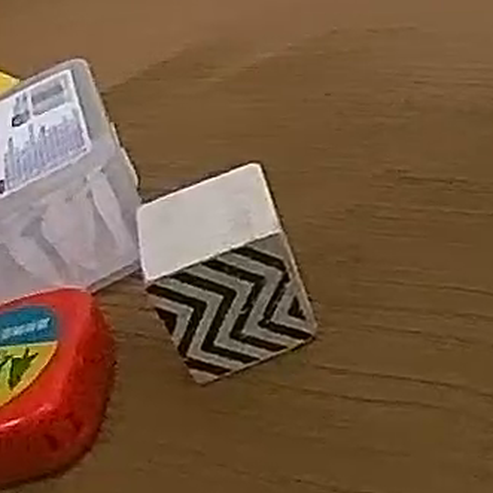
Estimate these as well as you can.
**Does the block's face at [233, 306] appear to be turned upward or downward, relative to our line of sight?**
downward

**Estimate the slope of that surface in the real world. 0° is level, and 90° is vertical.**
90 deg

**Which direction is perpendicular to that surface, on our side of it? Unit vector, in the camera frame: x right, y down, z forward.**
x=0.09, y=0.55, z=-0.83

